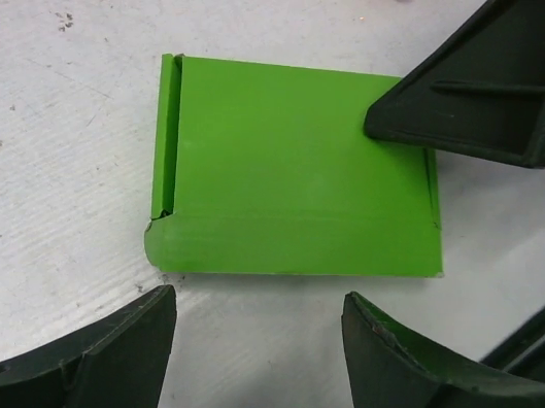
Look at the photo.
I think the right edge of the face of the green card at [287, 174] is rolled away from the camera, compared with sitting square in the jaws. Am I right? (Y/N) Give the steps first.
Normal (right, down, forward): [0.17, -0.33, -0.93]
Line between the fingertips: [1.00, 0.01, -0.01]
Result: Y

